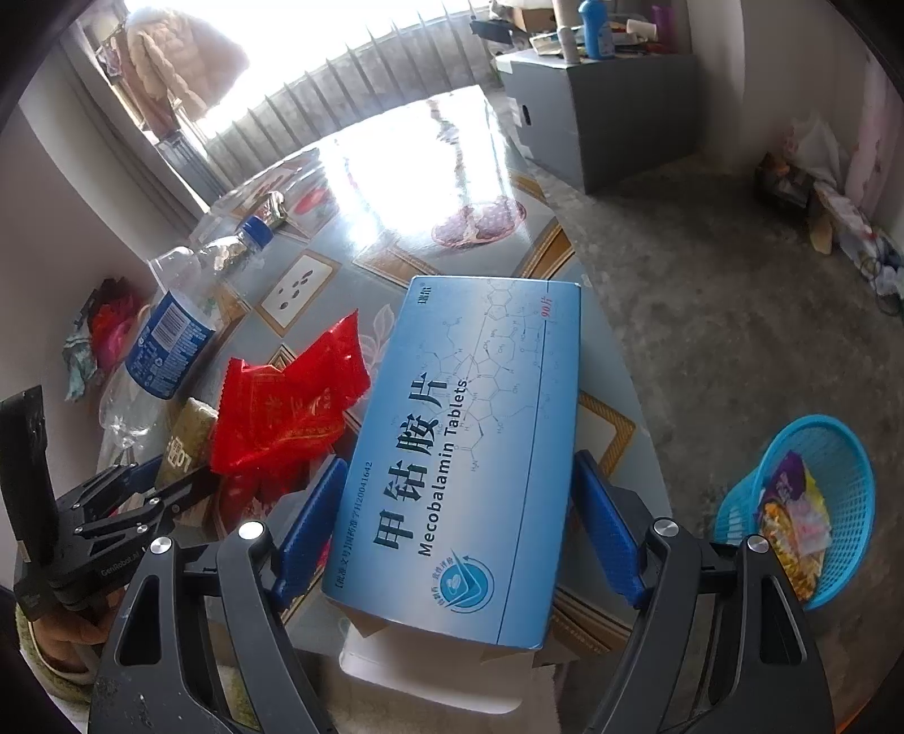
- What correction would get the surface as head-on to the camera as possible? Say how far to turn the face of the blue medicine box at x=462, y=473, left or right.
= turn it right by 11 deg
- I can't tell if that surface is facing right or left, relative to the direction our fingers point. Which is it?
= left
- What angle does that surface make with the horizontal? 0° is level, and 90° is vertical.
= 8 deg
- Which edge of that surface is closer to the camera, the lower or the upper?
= the lower edge
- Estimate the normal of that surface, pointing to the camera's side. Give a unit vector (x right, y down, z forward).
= (-0.21, -0.50, -0.84)
